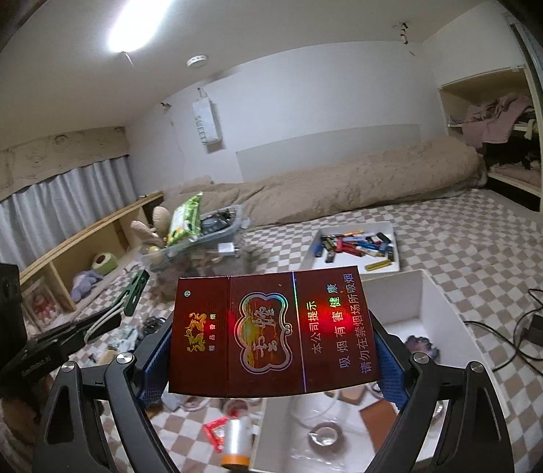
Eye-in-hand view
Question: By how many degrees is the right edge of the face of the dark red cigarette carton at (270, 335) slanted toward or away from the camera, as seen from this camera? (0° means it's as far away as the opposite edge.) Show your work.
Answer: Normal (right, down, forward): x=-0.02, y=-0.59, z=-0.81
Result: 1° toward the camera

